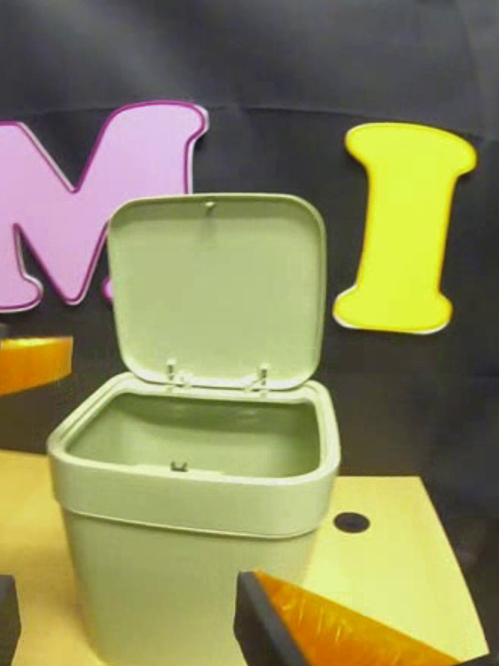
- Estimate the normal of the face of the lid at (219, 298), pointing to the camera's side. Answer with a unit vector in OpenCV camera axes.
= [-0.06, 0.31, -0.95]
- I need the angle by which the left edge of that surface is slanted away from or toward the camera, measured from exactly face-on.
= Away from the camera by 7°.
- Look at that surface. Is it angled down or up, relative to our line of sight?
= Down.
